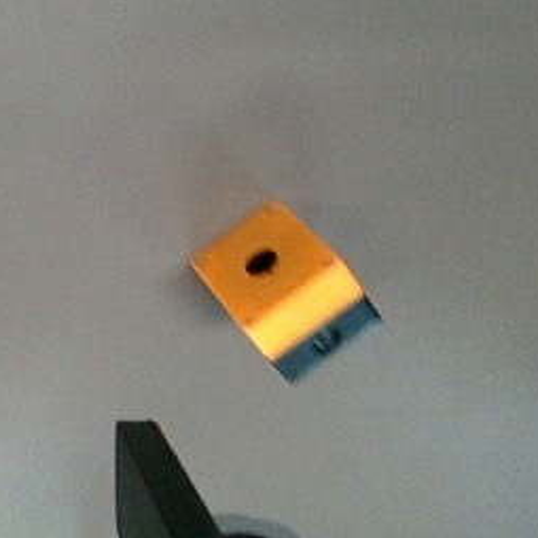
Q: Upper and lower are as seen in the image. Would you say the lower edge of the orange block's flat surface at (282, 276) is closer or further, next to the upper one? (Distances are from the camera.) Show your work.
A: Normal (right, down, forward): [-0.40, -0.54, -0.74]
Result: Closer
